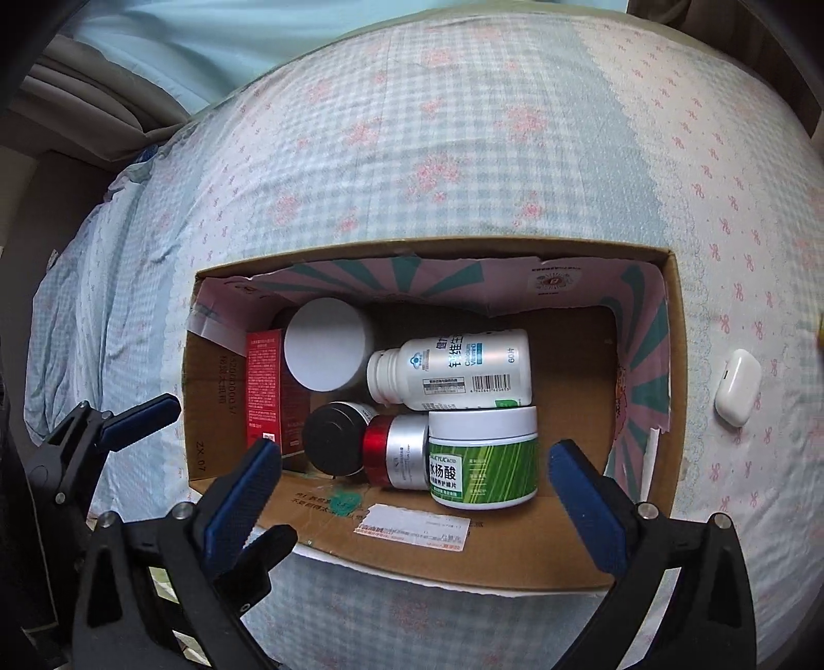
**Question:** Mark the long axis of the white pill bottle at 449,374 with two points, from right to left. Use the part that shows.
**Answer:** 531,365 and 367,381

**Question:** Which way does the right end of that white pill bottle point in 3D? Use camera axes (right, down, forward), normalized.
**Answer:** x=0.91, y=-0.14, z=-0.39

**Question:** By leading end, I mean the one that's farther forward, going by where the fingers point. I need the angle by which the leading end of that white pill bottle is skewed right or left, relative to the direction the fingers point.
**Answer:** 69 deg left.

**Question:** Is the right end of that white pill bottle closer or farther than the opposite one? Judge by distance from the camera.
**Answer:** Closer.

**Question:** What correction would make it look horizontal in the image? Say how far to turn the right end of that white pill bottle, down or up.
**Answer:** Turn it 6 deg down.

